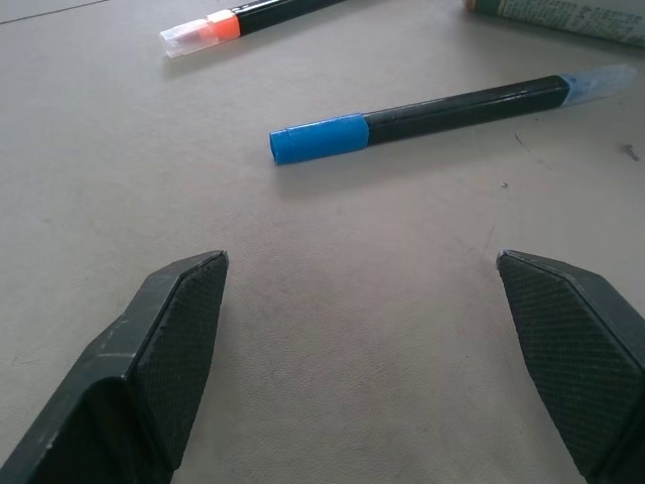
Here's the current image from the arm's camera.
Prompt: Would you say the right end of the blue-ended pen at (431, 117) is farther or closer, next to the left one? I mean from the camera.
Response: Farther

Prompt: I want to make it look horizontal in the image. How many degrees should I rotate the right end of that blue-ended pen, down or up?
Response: Turn it down by 12°

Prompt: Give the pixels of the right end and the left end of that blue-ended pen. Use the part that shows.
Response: (636, 73) and (272, 151)

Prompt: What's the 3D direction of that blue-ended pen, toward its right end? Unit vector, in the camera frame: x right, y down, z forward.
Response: [0.95, -0.25, 0.17]

